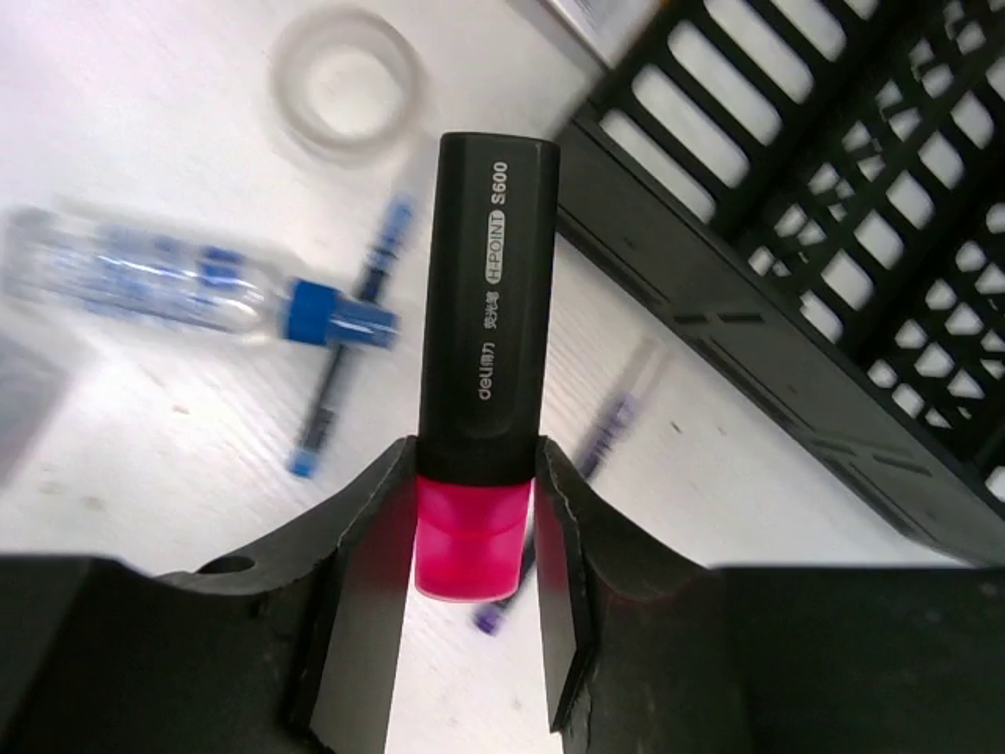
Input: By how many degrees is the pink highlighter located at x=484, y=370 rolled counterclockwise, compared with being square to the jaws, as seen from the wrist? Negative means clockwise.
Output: -6
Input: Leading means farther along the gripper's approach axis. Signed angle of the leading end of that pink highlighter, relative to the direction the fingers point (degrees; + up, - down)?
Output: 55
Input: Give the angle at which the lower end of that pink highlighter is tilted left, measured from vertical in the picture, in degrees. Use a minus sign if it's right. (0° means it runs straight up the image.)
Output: 5
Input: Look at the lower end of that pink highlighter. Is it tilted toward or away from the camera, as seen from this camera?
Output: Away from the camera.
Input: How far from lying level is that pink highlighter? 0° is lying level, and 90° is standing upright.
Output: 11 degrees.
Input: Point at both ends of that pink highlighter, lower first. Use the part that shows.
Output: x=464, y=601 and x=504, y=135
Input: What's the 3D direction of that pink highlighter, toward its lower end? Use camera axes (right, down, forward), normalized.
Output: x=-0.09, y=0.96, z=0.26
